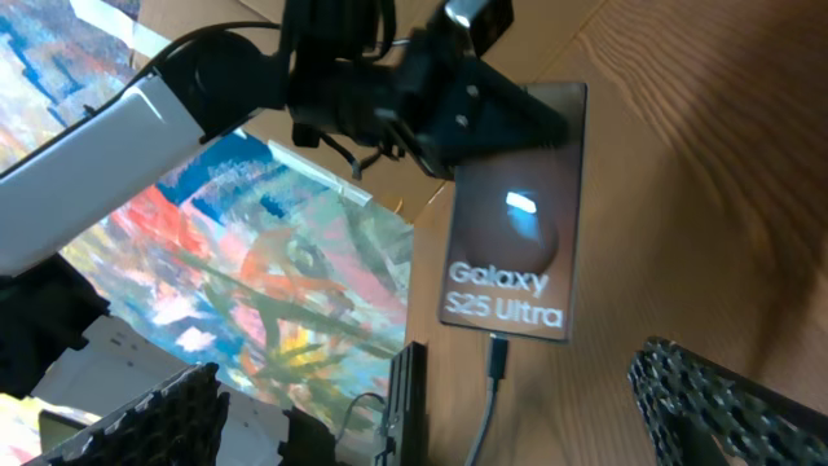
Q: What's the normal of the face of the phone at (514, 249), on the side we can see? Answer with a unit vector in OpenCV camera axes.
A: (-0.34, -0.27, -0.90)
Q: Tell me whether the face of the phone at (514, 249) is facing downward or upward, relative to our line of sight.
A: upward
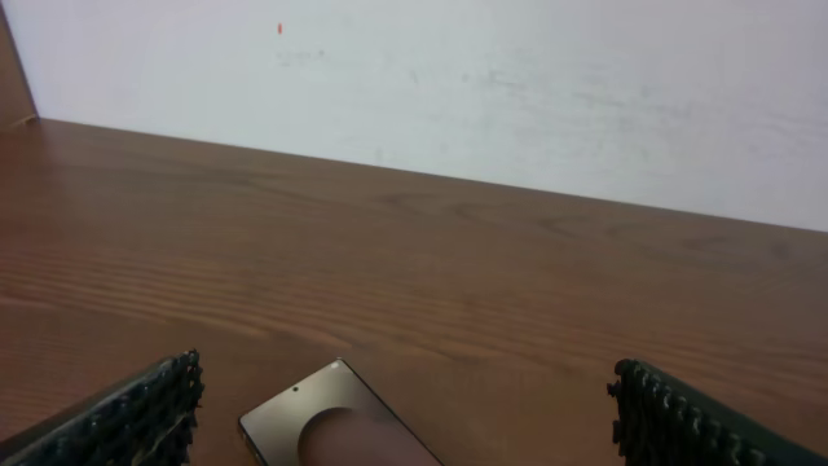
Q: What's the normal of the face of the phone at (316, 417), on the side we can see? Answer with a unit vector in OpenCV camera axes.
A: (0.16, -0.81, -0.57)
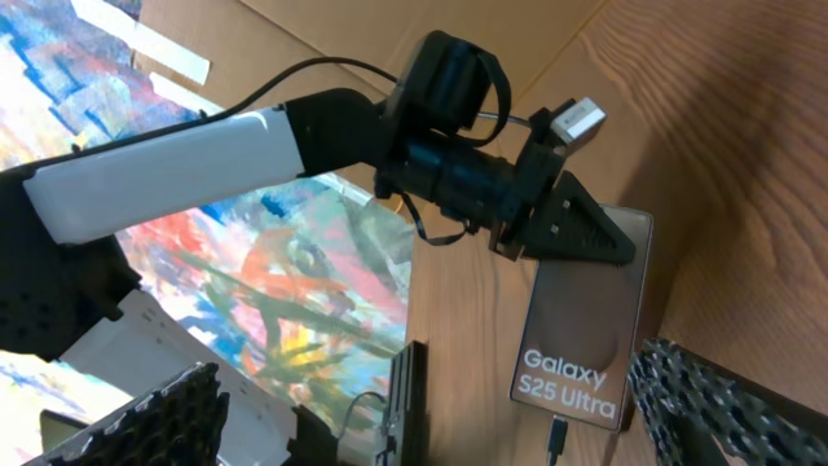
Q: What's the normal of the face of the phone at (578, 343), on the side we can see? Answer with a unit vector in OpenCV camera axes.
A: (-0.21, -0.32, -0.92)
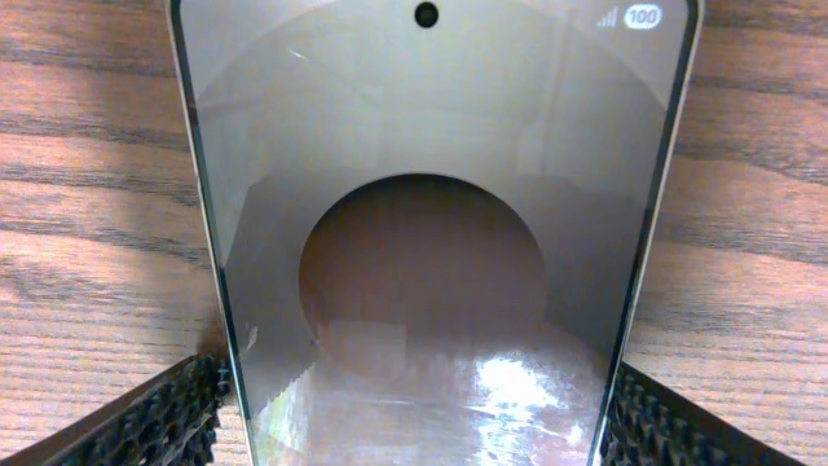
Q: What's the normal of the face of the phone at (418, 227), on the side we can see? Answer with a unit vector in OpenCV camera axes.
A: (-0.01, 0.38, -0.92)
